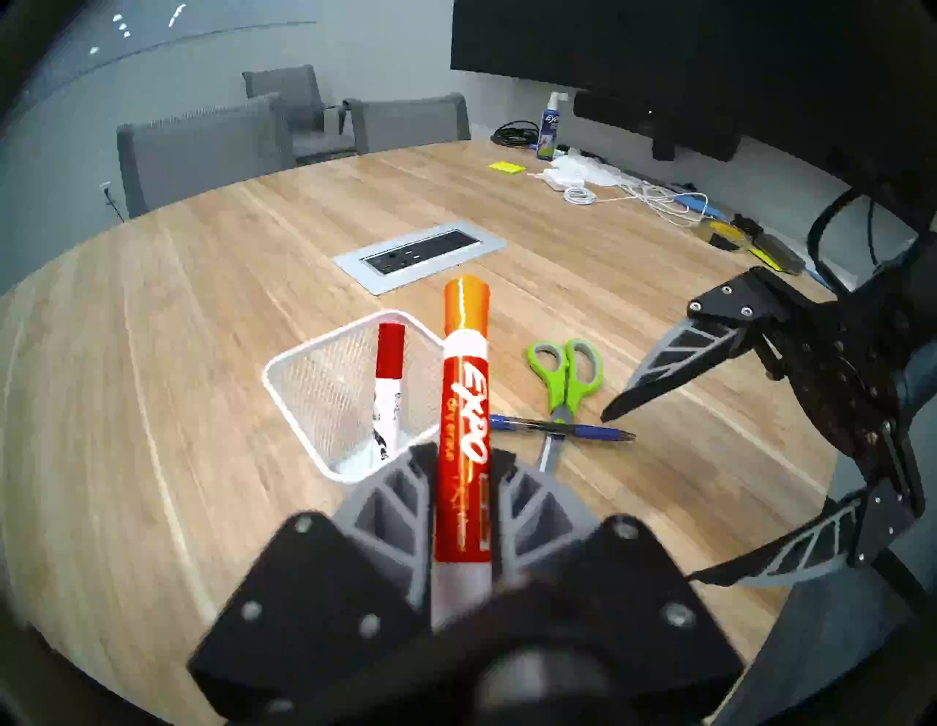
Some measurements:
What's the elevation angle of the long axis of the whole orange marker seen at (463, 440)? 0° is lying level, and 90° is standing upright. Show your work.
Ends: upper (465, 275); lower (461, 626)
Axis, lower to upper (right, down, forward): (0.01, -0.91, 0.42)
Up: (0.08, -0.71, -0.70)
Result: 21°.

